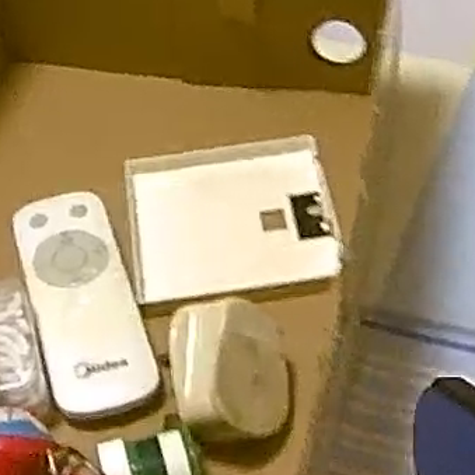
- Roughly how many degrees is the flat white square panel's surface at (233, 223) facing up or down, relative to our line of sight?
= up by 44°
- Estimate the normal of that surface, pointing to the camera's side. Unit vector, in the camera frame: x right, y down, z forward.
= x=-0.03, y=-0.69, z=-0.72
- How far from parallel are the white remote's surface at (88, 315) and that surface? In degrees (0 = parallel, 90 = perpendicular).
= 2°
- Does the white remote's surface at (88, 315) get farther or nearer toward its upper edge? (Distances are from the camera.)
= farther
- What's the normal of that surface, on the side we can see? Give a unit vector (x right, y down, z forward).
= x=-0.03, y=-0.67, z=-0.74
